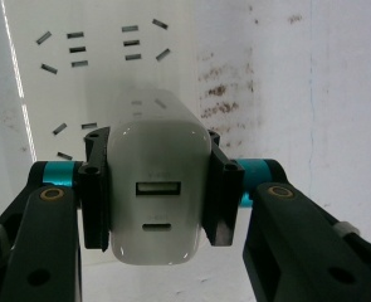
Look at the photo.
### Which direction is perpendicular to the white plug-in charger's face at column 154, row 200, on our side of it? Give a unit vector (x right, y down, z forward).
x=0.23, y=0.33, z=-0.92

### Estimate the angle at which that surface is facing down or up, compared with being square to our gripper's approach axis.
1° down

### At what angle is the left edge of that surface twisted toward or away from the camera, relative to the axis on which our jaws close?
1° toward the camera

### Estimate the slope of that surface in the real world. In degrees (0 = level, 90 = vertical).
8°

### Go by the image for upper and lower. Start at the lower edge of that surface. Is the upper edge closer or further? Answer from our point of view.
closer

